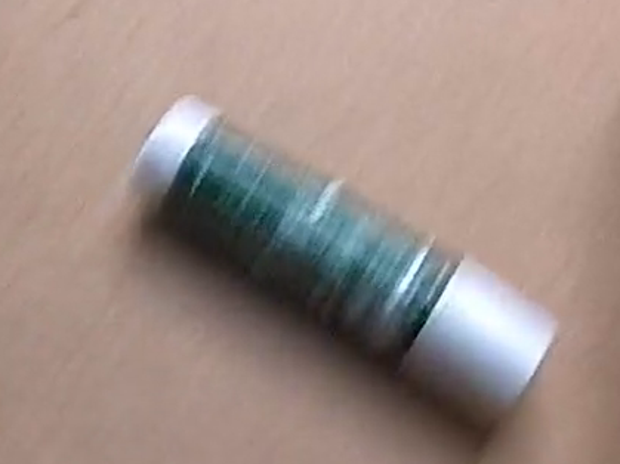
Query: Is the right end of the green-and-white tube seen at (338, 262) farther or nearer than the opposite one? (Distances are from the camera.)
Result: Nearer
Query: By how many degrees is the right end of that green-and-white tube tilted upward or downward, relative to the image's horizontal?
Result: 31° down
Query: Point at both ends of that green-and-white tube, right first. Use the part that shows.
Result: (529, 387) and (138, 150)
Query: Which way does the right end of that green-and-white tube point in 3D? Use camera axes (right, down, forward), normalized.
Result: [0.86, 0.49, -0.18]
